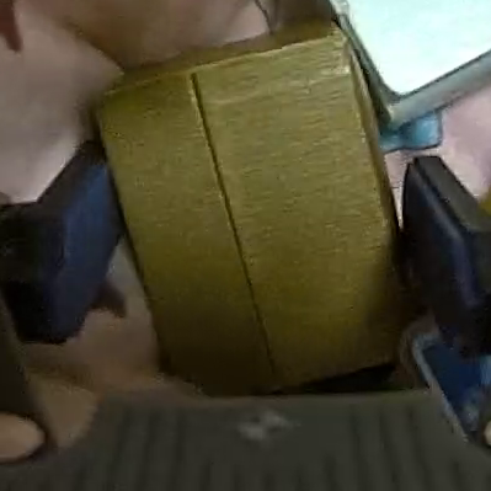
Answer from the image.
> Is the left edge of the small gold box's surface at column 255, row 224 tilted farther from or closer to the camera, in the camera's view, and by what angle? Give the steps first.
Normal (right, down, forward): (0.03, 0.15, -0.99)
Result: Closer to the camera by 2 degrees.
